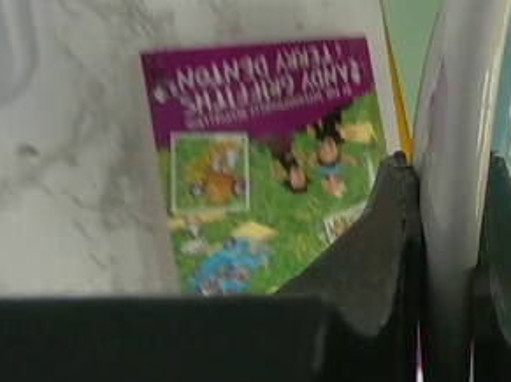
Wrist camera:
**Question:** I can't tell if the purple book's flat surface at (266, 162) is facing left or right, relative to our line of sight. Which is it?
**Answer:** right

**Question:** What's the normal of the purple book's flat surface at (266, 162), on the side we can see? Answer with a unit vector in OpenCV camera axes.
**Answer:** (0.38, -0.03, -0.92)

